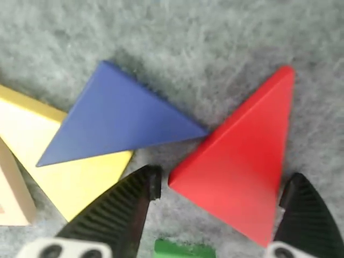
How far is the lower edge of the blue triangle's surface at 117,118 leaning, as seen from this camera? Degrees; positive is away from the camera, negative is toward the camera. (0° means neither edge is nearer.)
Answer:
27
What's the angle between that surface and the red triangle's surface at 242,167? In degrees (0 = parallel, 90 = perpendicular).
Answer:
1°
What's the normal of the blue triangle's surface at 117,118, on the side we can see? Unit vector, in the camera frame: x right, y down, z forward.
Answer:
(-0.01, 0.49, -0.87)
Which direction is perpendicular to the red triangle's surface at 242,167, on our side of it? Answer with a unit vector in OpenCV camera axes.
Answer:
(-0.02, 0.51, -0.86)
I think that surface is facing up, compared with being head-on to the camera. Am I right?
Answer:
no
